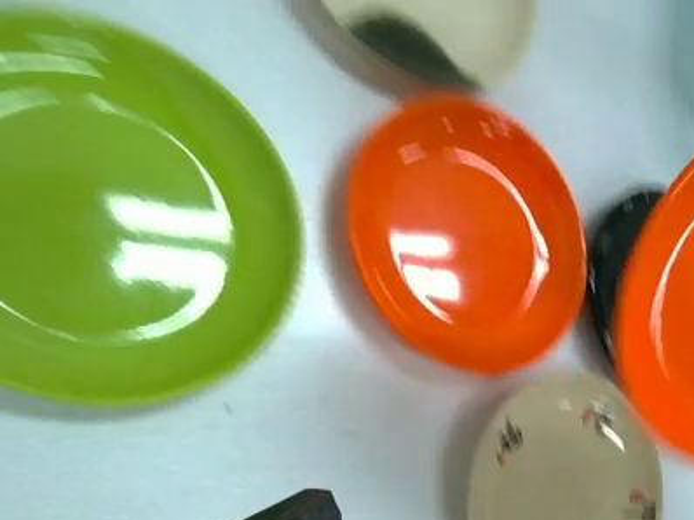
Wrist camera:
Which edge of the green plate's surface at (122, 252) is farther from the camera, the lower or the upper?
Upper.

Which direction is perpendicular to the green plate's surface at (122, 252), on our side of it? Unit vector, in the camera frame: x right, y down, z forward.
[0.38, -0.23, -0.90]

